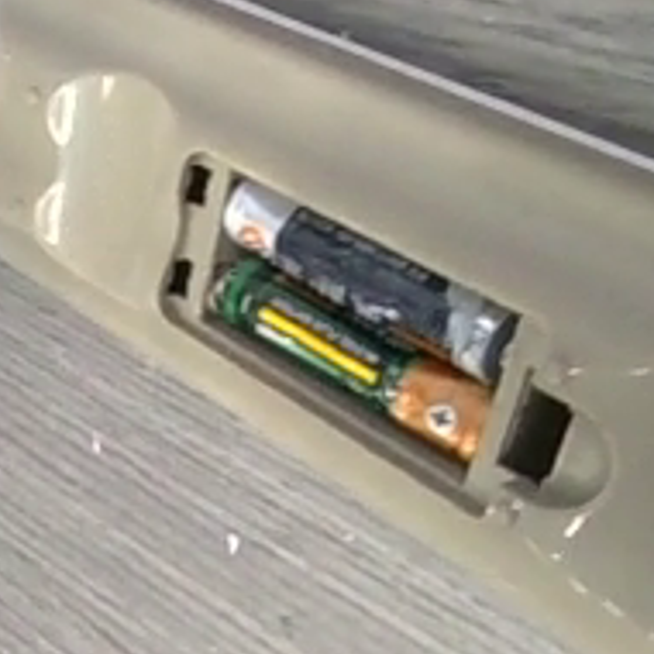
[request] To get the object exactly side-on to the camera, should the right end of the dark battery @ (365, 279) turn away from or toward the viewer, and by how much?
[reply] turn it 36° away from the viewer
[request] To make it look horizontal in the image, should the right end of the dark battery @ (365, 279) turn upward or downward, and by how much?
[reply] turn it 28° up
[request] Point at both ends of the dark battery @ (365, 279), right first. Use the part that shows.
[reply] (512, 357) and (223, 204)
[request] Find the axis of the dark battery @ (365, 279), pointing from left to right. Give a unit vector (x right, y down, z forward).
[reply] x=0.70, y=0.42, z=-0.58
